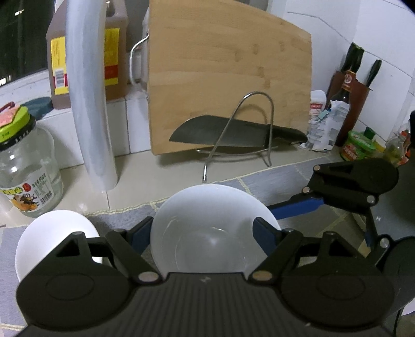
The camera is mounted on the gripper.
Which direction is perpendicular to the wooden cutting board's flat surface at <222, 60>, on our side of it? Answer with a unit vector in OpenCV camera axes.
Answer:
x=0.47, y=0.34, z=-0.81
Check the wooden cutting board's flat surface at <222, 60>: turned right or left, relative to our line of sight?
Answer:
right
